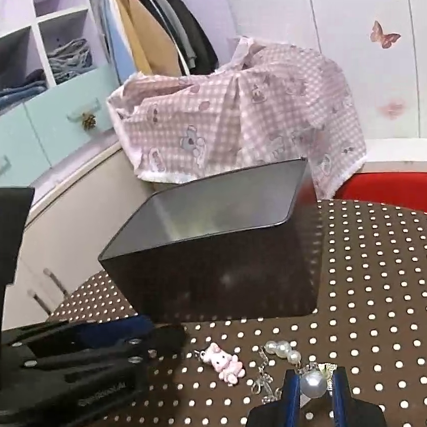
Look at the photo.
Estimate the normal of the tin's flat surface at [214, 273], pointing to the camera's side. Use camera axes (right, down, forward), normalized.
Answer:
x=-0.32, y=0.53, z=-0.79
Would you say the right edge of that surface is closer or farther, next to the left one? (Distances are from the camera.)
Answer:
Closer.
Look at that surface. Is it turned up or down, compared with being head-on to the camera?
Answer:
Down.
